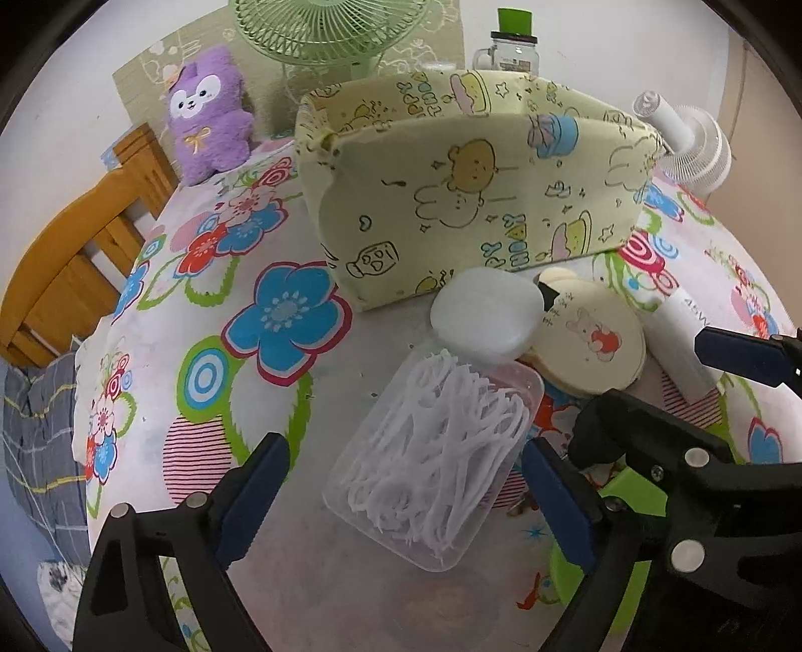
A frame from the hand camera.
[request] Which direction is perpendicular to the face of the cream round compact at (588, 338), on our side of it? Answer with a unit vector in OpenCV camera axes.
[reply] [-0.14, -0.56, -0.82]
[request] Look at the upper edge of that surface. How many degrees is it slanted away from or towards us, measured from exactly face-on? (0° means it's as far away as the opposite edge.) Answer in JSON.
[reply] {"direction": "away", "degrees": 34}
